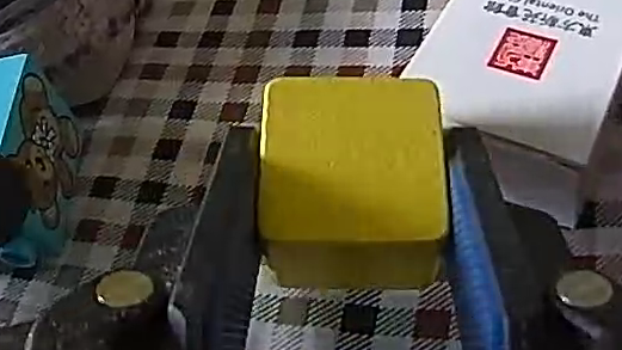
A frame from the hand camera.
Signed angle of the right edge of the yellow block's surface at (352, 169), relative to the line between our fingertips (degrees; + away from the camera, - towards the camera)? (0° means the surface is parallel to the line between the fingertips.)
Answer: -1
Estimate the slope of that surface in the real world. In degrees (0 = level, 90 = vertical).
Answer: 16°.
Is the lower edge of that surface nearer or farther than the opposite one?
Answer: Nearer.
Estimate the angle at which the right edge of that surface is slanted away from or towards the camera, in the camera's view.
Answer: 1° towards the camera.
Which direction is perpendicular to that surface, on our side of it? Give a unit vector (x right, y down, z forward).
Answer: (-0.06, -0.35, -0.94)
